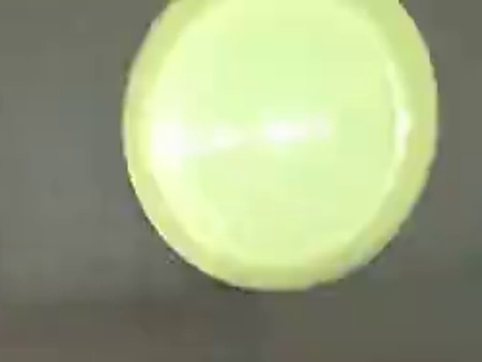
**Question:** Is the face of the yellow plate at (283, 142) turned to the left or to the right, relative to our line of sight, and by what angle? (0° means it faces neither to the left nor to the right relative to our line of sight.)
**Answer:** 8 degrees to the right

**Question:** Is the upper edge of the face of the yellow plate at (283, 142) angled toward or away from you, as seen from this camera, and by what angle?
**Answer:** 7 degrees away from me

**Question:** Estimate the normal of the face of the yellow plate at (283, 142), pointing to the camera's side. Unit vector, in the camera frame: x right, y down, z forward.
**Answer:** (0.09, -0.08, -0.99)

